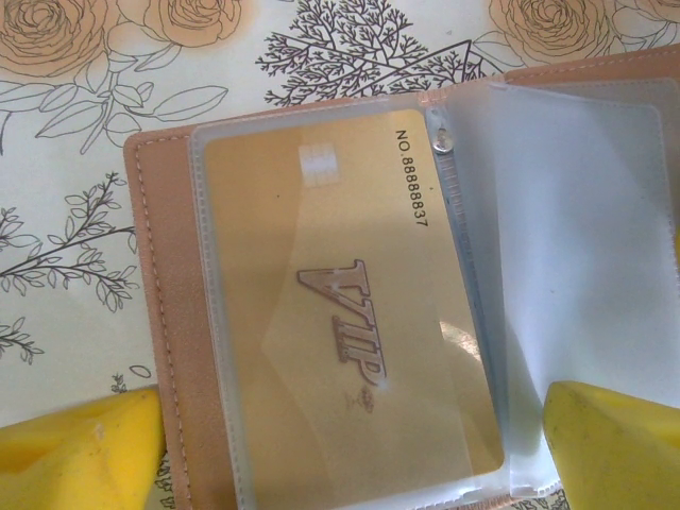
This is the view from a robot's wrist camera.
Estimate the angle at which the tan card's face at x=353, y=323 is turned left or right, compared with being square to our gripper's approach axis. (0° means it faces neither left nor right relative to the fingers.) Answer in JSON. {"direction": "right", "degrees": 4}
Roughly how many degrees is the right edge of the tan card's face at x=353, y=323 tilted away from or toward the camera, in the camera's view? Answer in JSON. {"direction": "away", "degrees": 4}
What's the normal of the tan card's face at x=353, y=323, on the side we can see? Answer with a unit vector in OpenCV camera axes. x=0.03, y=-0.17, z=-0.99
